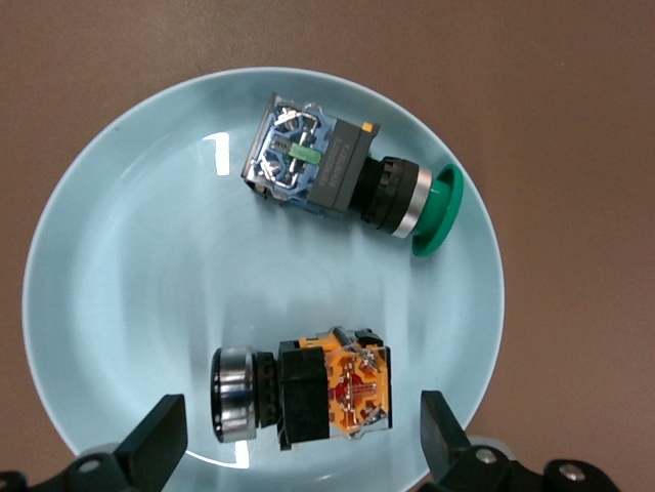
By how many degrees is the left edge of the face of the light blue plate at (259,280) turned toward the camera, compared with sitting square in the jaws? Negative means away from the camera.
8

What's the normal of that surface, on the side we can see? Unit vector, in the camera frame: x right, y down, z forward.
x=0.13, y=0.03, z=-0.99

